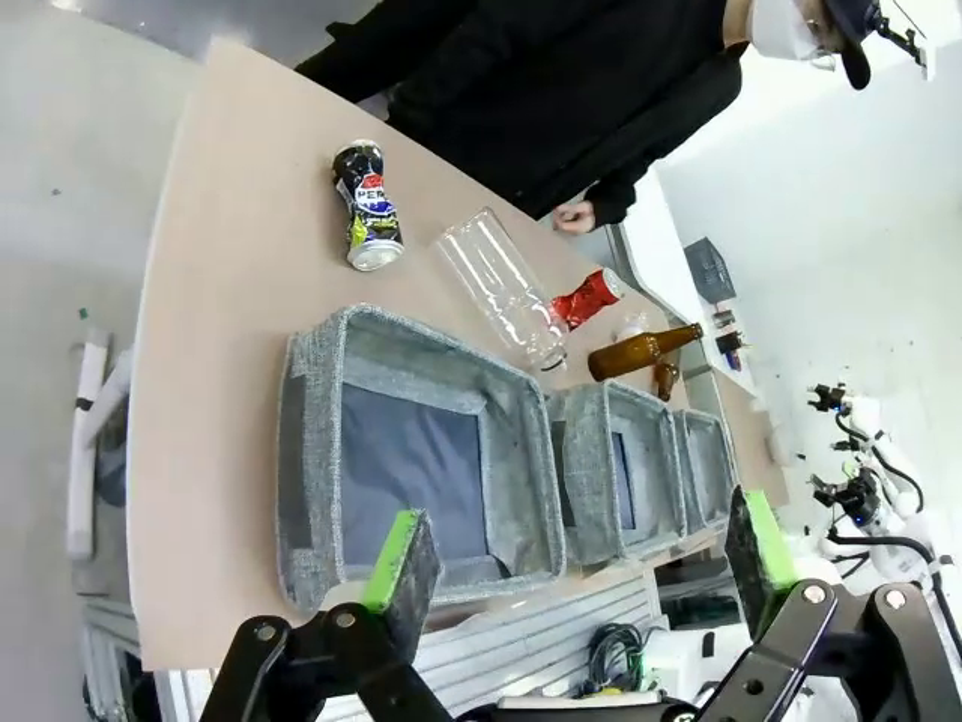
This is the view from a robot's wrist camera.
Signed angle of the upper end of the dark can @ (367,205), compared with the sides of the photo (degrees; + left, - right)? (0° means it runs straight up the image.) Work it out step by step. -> Ends: upper (350,142); lower (384,267)
Result: 15
